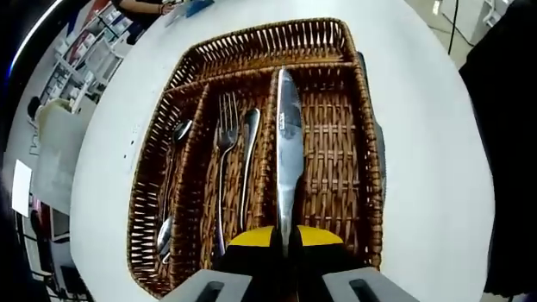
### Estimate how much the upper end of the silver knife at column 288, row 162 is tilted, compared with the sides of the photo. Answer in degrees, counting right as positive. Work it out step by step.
Ends: upper column 290, row 67; lower column 284, row 256
Result: 2

